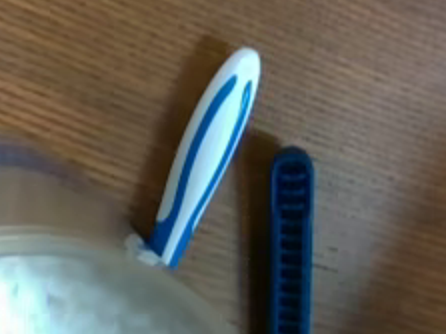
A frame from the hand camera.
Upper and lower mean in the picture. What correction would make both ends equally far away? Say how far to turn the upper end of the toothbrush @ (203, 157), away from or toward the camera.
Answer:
turn it away from the camera by 7°
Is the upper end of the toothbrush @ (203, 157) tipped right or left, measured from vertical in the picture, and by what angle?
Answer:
right by 23°
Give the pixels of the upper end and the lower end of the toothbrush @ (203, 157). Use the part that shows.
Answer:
(249, 49) and (157, 262)
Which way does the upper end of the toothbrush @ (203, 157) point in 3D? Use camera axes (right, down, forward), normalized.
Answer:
(0.38, -0.91, -0.13)
